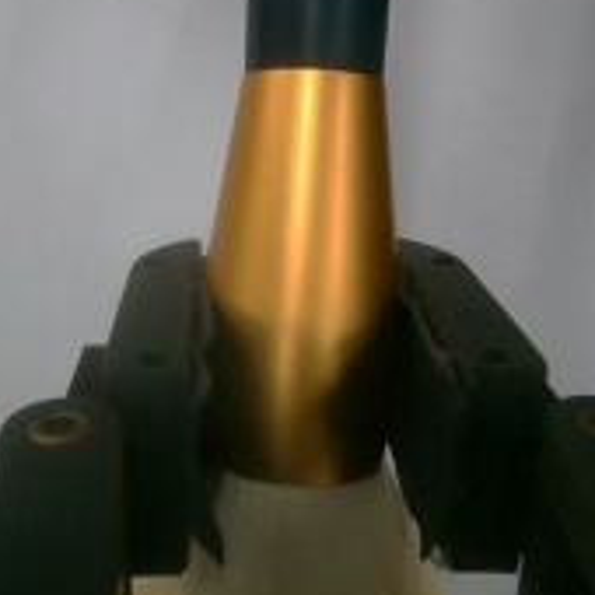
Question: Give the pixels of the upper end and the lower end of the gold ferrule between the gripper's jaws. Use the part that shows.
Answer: <314, 71> and <295, 484>

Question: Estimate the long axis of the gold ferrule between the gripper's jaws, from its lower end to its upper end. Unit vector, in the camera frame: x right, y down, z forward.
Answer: x=0.05, y=-0.99, z=-0.09

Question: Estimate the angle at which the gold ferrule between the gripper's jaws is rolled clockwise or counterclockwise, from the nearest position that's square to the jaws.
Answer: 2 deg CW

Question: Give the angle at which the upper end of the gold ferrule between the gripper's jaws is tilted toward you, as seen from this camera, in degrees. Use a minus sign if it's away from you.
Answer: 4

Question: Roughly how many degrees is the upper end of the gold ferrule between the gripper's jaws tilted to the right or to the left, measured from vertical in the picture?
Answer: 3 deg right

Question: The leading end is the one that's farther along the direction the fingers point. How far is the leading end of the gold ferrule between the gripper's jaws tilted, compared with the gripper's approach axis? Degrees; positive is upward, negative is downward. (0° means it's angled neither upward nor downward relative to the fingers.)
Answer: 75

